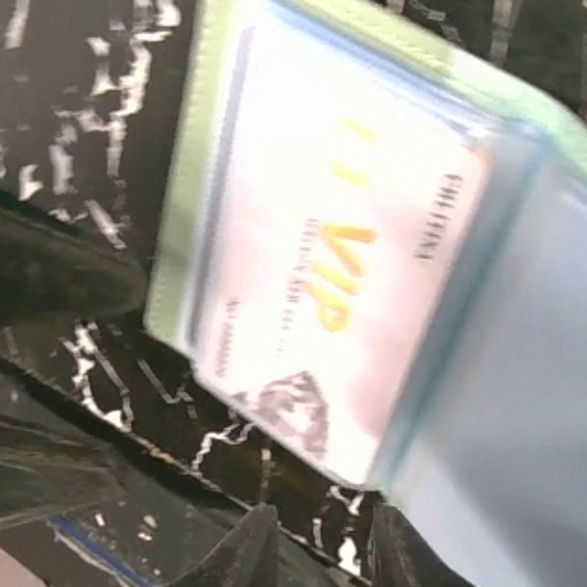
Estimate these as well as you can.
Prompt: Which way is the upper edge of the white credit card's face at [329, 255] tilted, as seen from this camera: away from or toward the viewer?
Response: toward

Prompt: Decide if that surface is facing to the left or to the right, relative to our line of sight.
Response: left

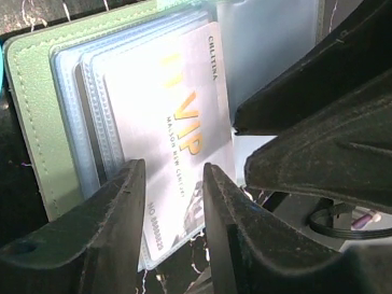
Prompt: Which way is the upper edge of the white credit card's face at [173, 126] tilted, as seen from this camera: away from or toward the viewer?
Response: toward

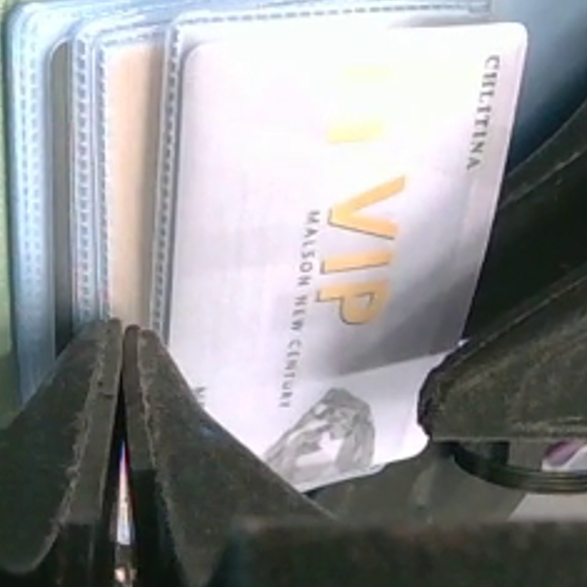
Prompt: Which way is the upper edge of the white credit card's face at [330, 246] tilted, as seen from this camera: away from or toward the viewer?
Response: toward

